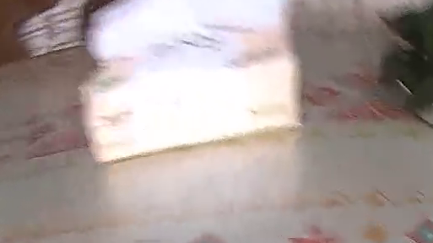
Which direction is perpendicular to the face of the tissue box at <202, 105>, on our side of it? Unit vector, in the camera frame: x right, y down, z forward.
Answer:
(-0.02, 0.40, -0.92)
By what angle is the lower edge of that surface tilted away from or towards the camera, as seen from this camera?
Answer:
22° away.
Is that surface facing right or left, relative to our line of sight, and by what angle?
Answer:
3° left.
